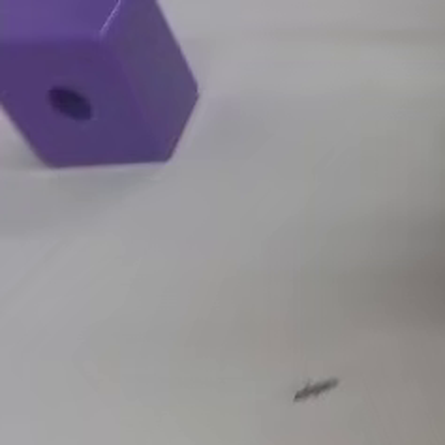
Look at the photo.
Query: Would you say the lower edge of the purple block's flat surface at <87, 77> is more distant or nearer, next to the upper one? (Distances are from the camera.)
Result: more distant
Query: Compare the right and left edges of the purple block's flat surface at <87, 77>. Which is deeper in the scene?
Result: the left edge
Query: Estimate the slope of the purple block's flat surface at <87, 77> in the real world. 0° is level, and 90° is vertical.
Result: 85 degrees
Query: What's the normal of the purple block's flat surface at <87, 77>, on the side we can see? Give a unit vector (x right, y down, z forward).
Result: [-0.22, 0.69, -0.69]
